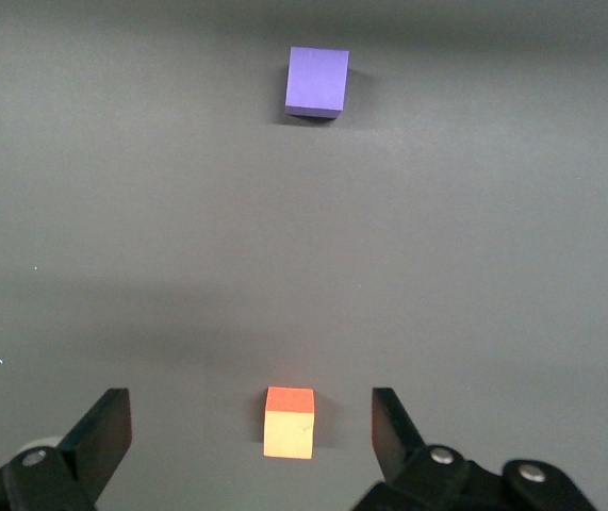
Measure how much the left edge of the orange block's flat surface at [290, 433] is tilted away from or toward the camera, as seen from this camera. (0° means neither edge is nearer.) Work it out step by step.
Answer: Normal (right, down, forward): [0.05, 0.15, -0.99]
Result: Toward by 1 degree.
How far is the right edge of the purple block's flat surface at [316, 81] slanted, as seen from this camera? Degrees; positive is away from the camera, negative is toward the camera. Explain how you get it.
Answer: Normal (right, down, forward): [0.02, 0.18, -0.98]
Result: 3
